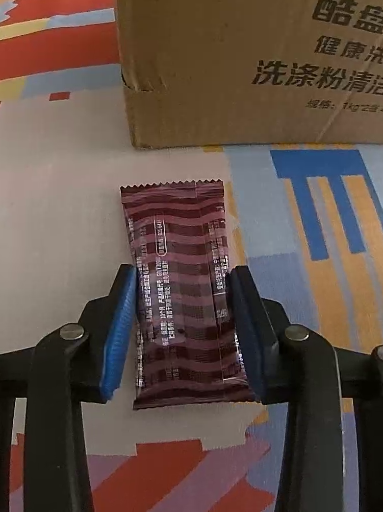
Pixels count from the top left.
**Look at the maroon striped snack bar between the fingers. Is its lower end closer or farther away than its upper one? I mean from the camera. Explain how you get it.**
Ends: lower (194, 409); upper (173, 181)
Axis, upper to lower (right, down, forward): (0.10, 0.95, -0.29)
Result: closer

